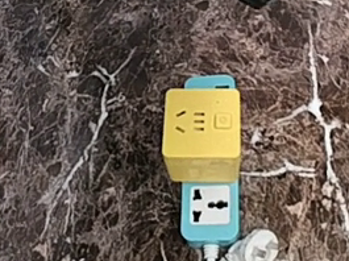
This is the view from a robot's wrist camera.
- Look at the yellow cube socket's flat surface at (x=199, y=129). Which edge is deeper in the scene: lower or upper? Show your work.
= Normal (right, down, forward): [-0.13, -0.40, -0.91]
Result: upper
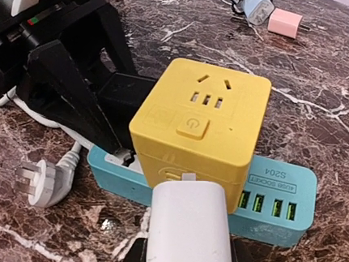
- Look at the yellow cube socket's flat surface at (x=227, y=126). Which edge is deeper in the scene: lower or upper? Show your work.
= Normal (right, down, forward): [-0.09, -0.57, -0.81]
Result: upper
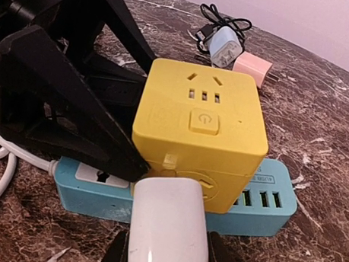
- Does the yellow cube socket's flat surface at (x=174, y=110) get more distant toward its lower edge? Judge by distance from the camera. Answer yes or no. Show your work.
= Normal (right, down, forward): [0.12, -0.66, -0.75]
Result: no
